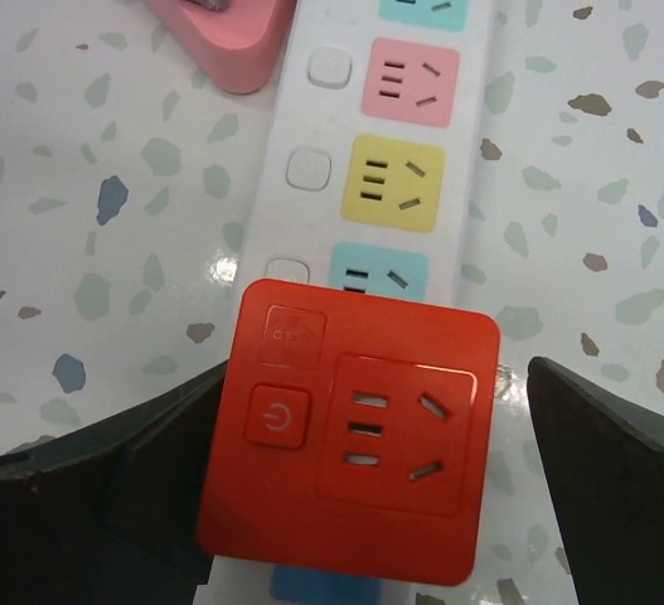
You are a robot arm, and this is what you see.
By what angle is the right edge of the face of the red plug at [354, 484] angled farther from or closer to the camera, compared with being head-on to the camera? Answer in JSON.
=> {"direction": "closer", "degrees": 5}
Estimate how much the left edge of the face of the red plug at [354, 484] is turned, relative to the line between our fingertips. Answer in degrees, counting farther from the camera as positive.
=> 0
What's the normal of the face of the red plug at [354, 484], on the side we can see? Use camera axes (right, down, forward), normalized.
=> (-0.13, -0.21, -0.97)
